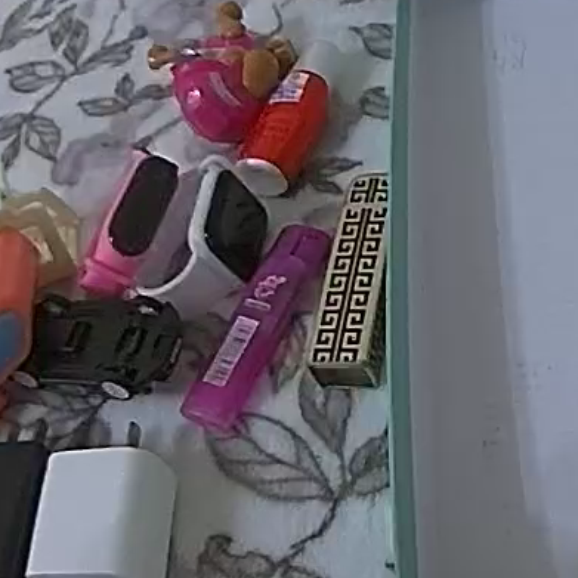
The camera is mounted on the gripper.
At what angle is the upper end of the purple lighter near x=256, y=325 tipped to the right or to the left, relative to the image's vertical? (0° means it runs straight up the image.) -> 28° right.
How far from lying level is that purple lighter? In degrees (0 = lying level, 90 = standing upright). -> 0°.
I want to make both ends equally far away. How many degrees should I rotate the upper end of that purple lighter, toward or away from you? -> Turn it 23° toward me.
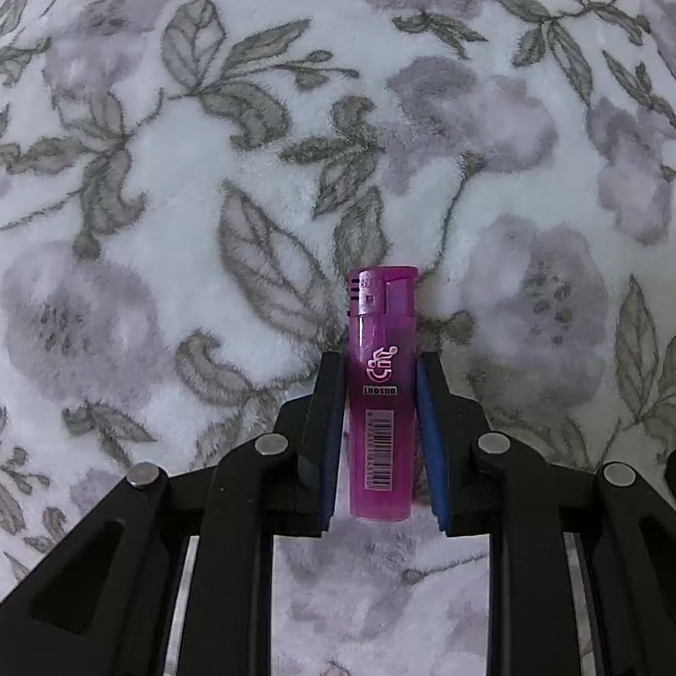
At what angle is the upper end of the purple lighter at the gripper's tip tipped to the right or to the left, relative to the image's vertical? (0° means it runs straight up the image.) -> 1° right.
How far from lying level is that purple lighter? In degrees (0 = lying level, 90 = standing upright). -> 2°.
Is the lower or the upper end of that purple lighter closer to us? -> Upper.
